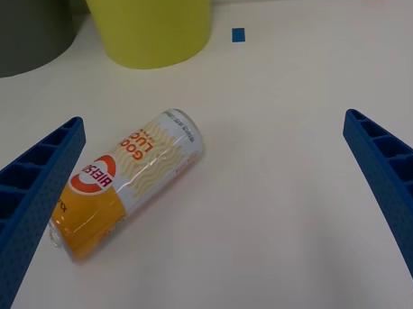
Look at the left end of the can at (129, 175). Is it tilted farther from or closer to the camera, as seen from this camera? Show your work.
Ends: left (53, 241); right (193, 121)
Axis, right to left (right, down, forward): x=-0.67, y=0.62, z=-0.41
Result: closer to the camera
